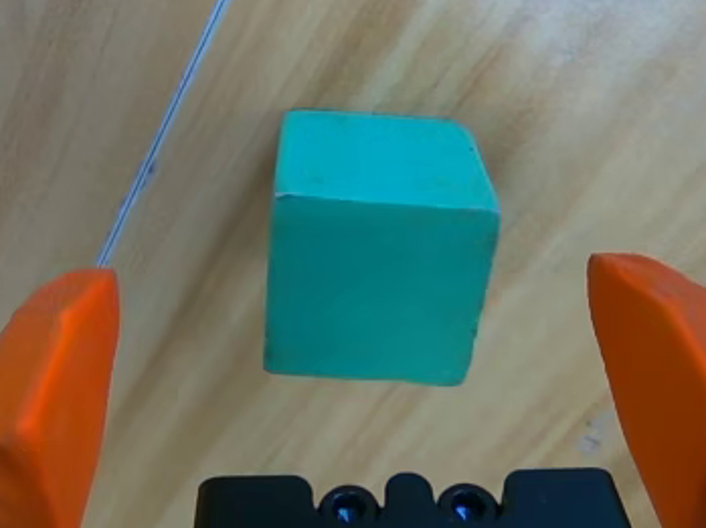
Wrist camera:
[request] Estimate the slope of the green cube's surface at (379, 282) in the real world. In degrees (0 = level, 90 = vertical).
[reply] 1 deg
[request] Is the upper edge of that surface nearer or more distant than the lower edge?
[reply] Nearer
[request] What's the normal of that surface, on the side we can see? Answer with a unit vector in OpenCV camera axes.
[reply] x=0.03, y=0.52, z=-0.85
